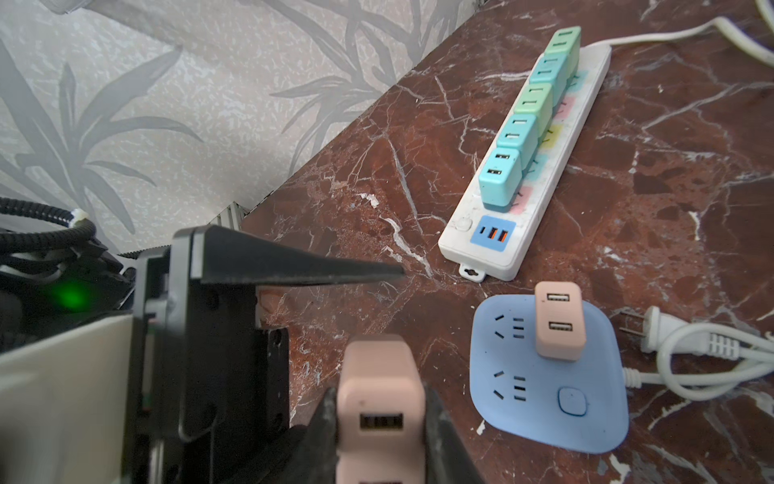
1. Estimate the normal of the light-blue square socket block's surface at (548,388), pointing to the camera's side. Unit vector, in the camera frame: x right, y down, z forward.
[-0.40, -0.51, -0.76]
